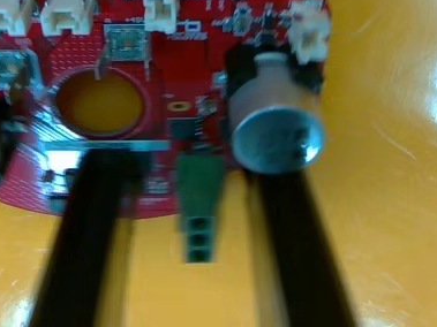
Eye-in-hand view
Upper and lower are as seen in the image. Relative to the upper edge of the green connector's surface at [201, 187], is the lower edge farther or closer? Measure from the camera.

farther

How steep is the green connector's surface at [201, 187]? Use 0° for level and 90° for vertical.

34°

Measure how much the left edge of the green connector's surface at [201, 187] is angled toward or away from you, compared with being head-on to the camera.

0°

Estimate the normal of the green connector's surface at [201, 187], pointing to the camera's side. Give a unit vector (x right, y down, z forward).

(0.03, 0.12, -0.99)

